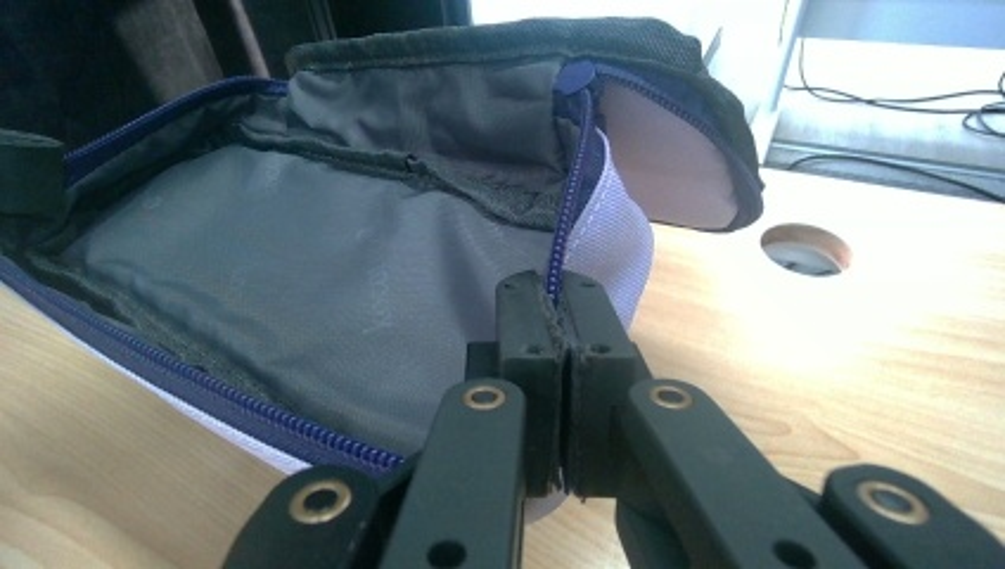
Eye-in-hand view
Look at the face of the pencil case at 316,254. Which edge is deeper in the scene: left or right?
Left.
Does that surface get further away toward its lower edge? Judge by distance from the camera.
No.
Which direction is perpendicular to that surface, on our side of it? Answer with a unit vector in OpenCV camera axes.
(-0.11, -0.65, -0.75)
